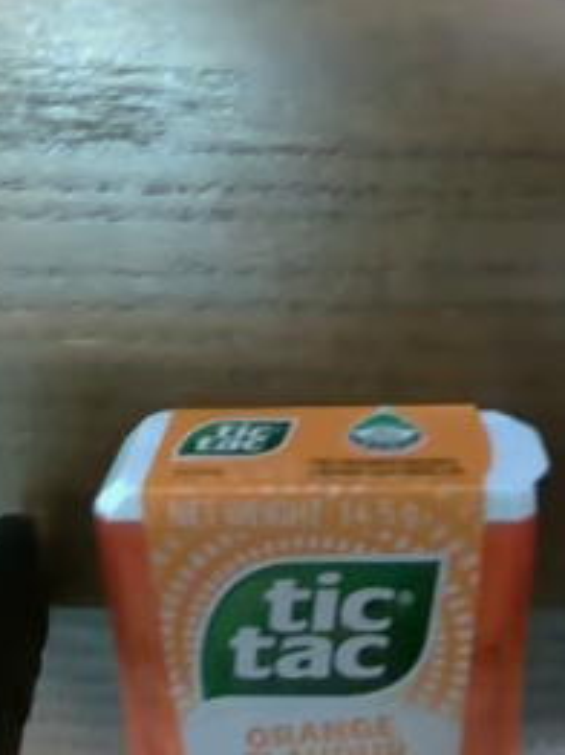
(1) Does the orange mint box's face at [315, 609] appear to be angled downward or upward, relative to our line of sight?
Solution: Downward.
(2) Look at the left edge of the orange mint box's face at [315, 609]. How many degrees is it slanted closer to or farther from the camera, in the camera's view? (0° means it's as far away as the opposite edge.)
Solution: Farther from the camera by 1°.
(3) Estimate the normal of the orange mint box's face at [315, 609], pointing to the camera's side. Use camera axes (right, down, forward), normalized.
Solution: [-0.05, 0.42, -0.91]
